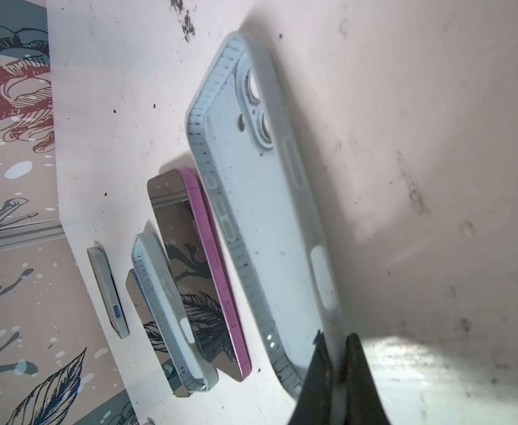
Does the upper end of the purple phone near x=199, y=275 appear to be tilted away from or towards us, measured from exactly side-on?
Towards us
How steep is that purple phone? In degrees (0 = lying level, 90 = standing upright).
2°
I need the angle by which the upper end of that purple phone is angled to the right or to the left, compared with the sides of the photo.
To the left by 17°
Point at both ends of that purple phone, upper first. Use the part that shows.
x=167, y=170 and x=233, y=385
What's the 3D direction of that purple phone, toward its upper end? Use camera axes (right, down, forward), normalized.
(-0.25, -0.96, -0.11)
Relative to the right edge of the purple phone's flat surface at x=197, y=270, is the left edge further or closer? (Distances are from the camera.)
Further
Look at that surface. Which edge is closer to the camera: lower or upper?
The upper edge
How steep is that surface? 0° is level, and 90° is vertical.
5°
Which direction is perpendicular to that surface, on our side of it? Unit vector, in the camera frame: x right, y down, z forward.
(-0.73, 0.27, -0.63)
